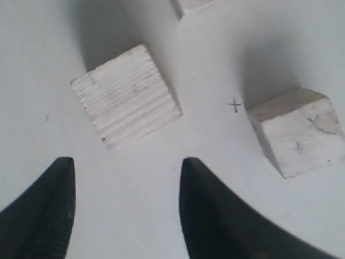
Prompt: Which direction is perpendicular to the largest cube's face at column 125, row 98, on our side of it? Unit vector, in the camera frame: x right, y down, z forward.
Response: x=0.00, y=0.22, z=-0.98

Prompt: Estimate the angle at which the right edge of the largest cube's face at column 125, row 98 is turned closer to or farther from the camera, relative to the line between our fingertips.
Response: 8° closer.

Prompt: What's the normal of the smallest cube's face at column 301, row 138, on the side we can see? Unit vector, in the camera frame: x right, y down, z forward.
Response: x=0.01, y=0.26, z=-0.97

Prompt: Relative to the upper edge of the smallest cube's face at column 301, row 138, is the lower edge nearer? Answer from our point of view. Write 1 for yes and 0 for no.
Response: 0

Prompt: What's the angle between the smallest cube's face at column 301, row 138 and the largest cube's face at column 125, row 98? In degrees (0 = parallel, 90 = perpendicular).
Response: 2°.

